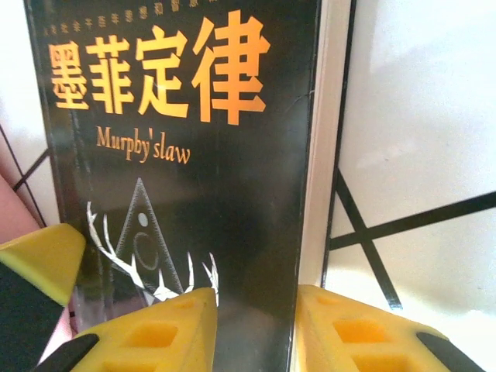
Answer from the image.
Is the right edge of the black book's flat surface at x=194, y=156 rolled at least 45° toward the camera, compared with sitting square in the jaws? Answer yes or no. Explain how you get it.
Normal (right, down, forward): [-0.55, 0.22, -0.81]
Line between the fingertips: [1.00, -0.02, -0.01]
Result: no
